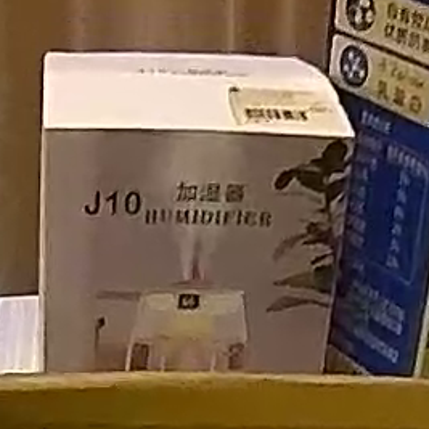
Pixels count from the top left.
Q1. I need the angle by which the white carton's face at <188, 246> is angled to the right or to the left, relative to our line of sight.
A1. To the right by 7°.

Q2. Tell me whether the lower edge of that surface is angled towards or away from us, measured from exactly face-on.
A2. Away from us.

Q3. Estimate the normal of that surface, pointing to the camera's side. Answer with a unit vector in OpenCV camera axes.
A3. x=0.12, y=0.36, z=-0.92

